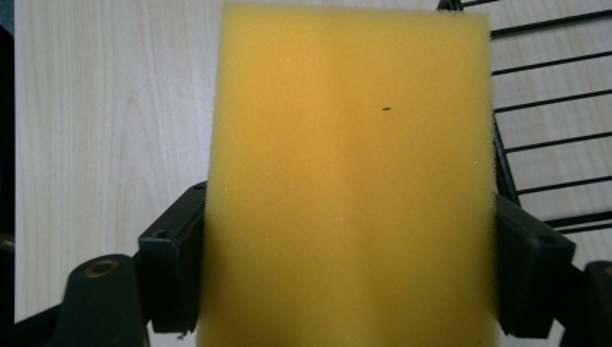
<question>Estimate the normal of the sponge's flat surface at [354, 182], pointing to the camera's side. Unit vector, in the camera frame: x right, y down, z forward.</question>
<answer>(0.01, -0.05, -1.00)</answer>
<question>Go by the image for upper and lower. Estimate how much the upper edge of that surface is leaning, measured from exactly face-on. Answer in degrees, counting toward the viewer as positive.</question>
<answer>-1</answer>
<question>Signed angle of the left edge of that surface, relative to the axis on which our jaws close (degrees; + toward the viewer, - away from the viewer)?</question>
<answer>0</answer>
